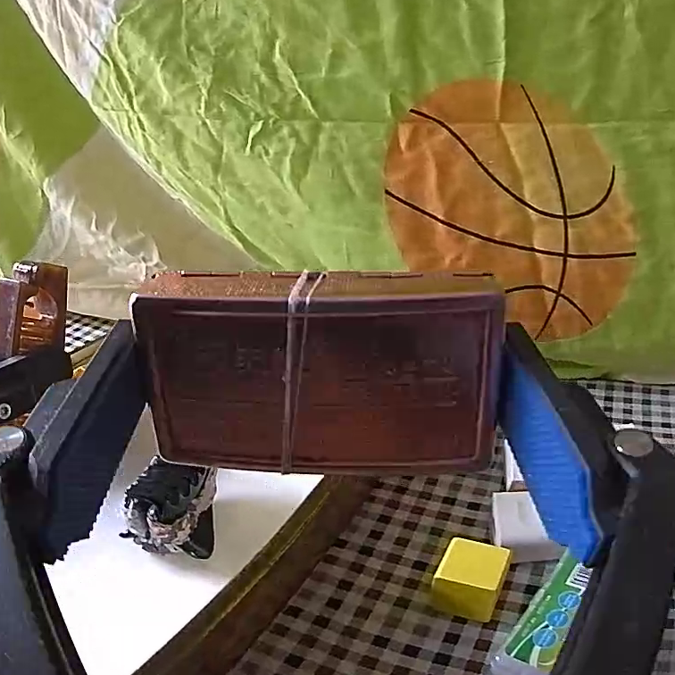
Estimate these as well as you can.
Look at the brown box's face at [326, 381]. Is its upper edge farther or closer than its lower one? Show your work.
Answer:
Normal (right, down, forward): [-0.07, 0.37, -0.93]
Result: closer
